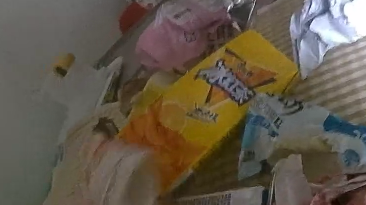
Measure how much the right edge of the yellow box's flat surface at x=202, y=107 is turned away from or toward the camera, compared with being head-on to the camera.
toward by 7 degrees
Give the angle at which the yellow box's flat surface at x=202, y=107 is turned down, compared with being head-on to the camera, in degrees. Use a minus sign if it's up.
-22
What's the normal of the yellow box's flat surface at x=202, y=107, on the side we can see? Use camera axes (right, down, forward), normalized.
(-0.18, -0.39, -0.90)
